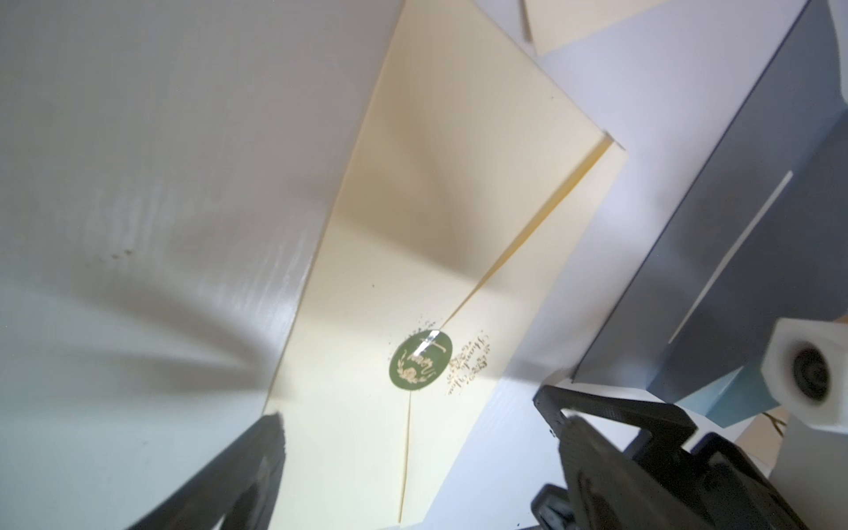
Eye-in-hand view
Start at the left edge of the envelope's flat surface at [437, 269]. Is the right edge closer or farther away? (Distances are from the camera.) farther away
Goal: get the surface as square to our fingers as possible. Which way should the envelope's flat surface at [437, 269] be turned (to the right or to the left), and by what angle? turn it 22 deg to the left
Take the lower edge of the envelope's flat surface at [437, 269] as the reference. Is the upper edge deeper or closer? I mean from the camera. closer
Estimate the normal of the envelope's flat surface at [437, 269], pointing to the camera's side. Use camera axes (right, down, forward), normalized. x=0.38, y=0.42, z=-0.83
